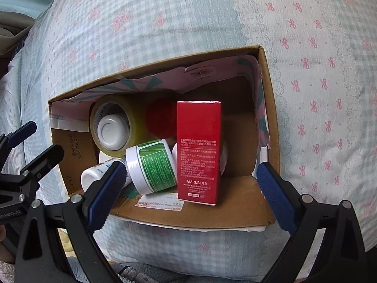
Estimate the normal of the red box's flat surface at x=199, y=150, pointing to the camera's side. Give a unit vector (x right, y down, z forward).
x=-0.30, y=0.22, z=-0.93
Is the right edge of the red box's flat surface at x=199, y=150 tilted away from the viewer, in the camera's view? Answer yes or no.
No.
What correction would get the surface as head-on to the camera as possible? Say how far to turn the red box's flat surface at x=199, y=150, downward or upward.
Turn it upward by 17 degrees.
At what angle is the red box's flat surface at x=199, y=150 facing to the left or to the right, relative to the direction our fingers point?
To the left by 17 degrees.
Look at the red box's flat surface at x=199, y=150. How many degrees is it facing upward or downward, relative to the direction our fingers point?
Upward by 9 degrees.
